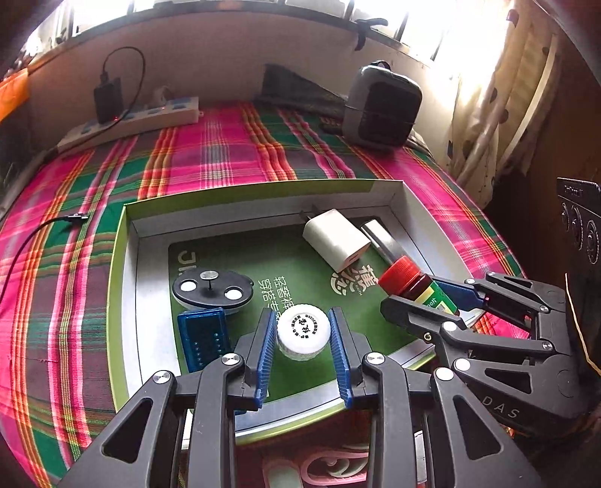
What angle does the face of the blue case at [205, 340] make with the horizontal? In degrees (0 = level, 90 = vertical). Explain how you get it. Normal (right, down, forward): x=0.50, y=-0.15, z=-0.85
Up: x=0.21, y=-0.63, z=-0.75
Result: 34°.
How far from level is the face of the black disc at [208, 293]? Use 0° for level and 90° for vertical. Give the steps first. Normal (right, down, forward): x=0.24, y=-0.86, z=-0.45
Up: x=0.21, y=-0.63, z=-0.75
Result: 22°.
